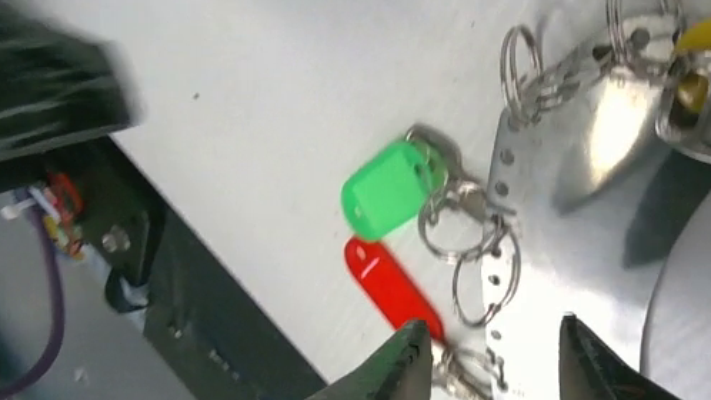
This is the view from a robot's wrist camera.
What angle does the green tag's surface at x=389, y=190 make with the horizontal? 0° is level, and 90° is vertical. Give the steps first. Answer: Normal (right, down, forward): (-0.75, 0.29, -0.59)
Up: (-0.70, 0.34, -0.63)
Result: 5°
